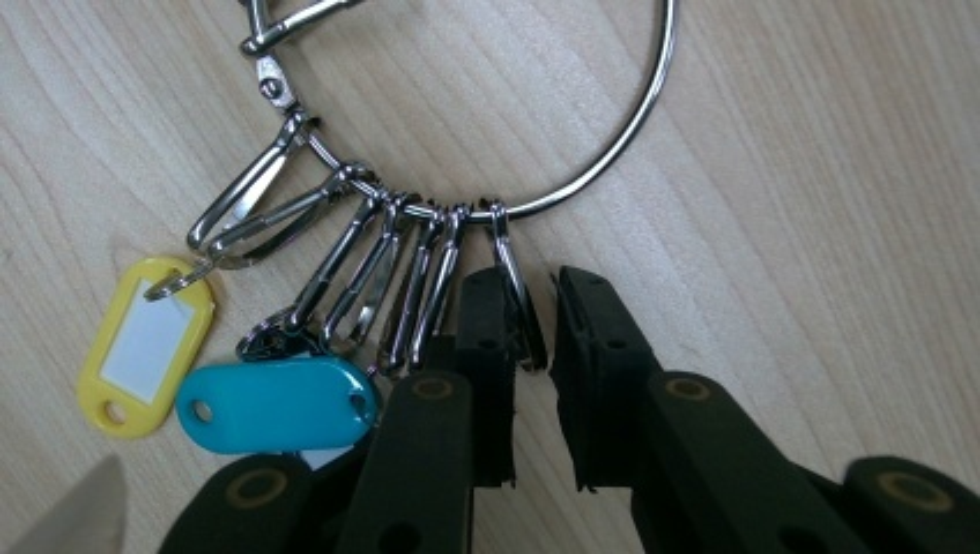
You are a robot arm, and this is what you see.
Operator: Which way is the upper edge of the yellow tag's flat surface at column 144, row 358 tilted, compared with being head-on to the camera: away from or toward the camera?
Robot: Toward the camera.
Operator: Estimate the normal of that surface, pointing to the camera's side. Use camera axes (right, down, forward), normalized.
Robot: [-0.05, 0.16, -0.99]
